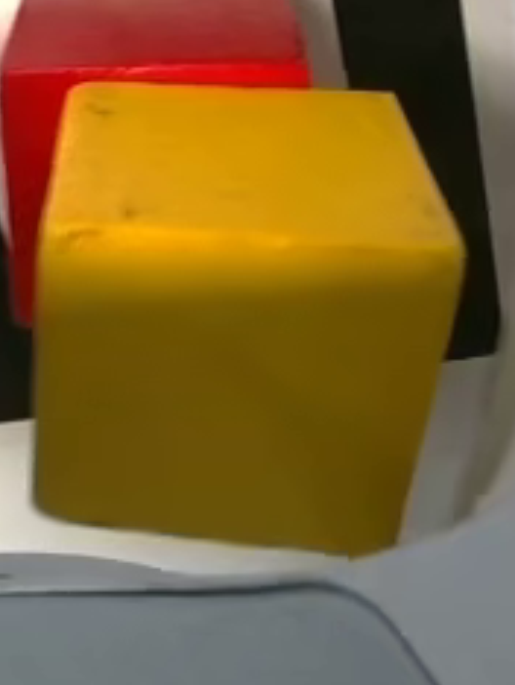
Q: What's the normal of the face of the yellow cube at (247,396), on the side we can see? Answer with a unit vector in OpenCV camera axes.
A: (0.15, 0.49, -0.86)
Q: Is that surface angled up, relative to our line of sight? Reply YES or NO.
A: NO
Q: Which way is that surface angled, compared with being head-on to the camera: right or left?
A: right
